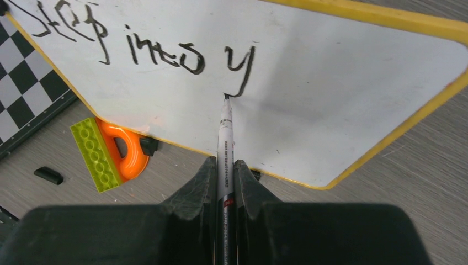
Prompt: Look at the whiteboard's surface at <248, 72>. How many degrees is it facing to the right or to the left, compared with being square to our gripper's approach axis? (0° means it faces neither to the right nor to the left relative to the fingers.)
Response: to the left by 19 degrees

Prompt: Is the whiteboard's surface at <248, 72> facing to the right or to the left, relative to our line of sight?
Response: to the left

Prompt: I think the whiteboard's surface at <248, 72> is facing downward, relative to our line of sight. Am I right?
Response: yes

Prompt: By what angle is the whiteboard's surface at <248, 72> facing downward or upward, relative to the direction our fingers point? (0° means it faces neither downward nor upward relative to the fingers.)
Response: downward by 8 degrees

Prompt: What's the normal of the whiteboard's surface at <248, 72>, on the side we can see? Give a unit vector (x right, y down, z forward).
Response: [-0.31, 0.80, -0.51]

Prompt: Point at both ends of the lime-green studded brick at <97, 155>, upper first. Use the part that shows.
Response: <82, 120> and <111, 189>

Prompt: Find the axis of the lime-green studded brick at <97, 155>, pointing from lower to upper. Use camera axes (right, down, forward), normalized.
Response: [-0.36, -0.93, -0.06]

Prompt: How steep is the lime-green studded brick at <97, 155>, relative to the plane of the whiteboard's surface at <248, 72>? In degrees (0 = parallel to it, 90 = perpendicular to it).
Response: 37 degrees

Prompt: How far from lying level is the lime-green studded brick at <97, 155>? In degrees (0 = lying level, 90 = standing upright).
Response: 1 degree

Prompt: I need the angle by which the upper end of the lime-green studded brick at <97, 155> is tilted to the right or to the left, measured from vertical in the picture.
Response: to the left by 23 degrees

